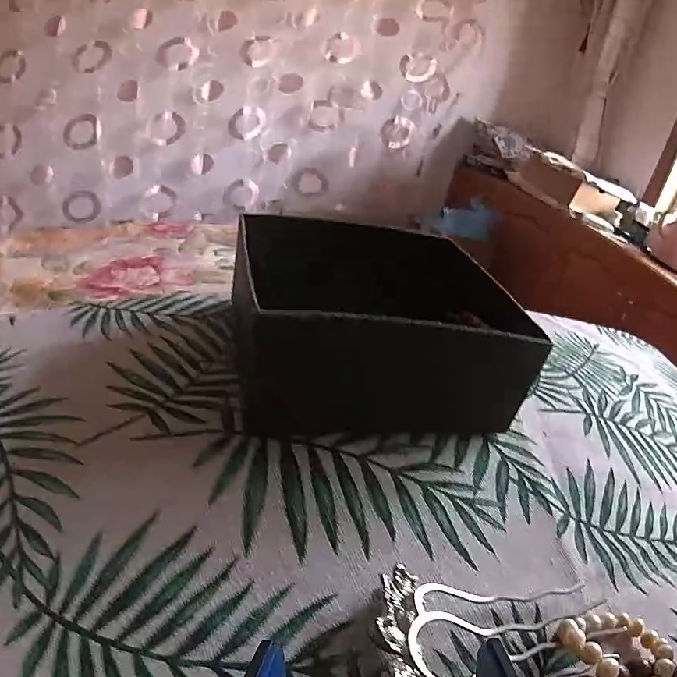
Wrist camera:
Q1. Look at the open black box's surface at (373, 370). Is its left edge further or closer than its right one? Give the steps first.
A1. Normal (right, down, forward): x=0.20, y=0.53, z=-0.83
Result: closer

